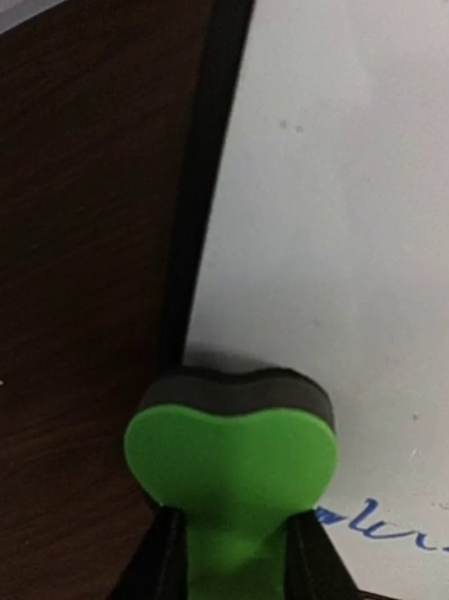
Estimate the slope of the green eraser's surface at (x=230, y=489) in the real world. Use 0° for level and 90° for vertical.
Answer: 25°
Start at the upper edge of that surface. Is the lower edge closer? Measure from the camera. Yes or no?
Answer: No
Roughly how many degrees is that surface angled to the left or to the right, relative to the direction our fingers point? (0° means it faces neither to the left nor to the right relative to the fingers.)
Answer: 5° left
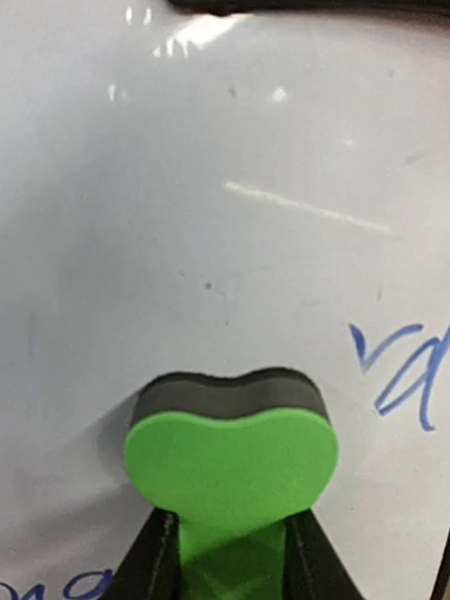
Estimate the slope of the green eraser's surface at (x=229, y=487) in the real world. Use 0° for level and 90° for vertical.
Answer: 50°
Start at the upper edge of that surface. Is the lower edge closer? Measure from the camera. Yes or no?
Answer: No
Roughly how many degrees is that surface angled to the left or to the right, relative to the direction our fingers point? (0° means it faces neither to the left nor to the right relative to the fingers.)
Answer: 0°
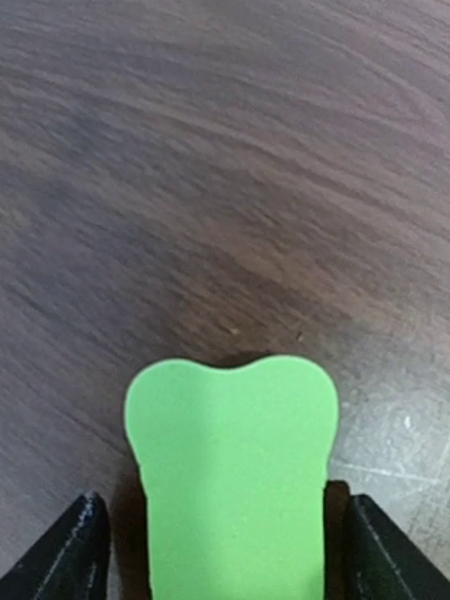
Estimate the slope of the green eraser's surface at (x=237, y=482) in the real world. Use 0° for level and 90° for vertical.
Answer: 1°
